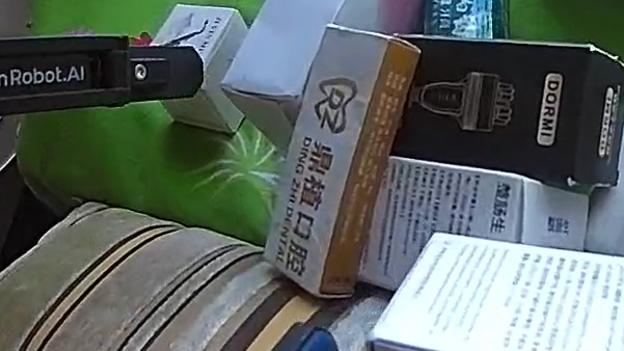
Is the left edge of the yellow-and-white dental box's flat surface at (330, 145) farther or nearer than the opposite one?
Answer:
farther
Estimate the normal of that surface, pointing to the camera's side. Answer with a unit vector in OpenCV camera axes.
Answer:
(-0.71, -0.13, -0.69)
